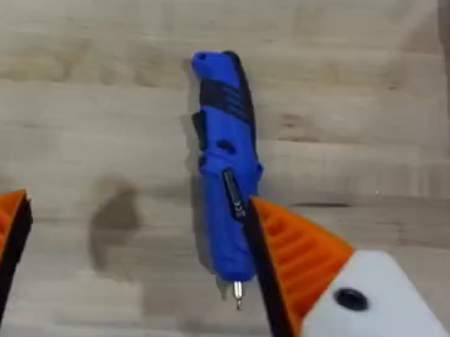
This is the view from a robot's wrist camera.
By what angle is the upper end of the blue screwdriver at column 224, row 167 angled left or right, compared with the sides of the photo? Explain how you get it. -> Ends: upper column 225, row 50; lower column 224, row 284
Result: 0°
